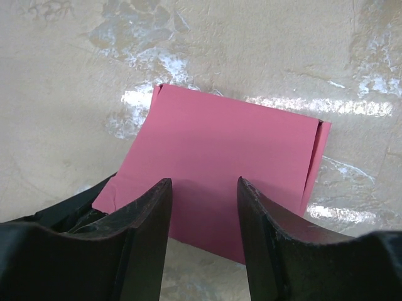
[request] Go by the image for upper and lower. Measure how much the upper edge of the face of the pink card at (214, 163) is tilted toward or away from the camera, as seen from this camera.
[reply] away by 19 degrees
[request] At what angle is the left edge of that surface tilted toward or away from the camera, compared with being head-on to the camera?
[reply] away by 6 degrees
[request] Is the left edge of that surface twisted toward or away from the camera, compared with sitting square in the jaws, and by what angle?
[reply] away by 8 degrees
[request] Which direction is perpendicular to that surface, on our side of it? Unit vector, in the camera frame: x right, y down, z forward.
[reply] x=-0.16, y=-0.38, z=-0.91
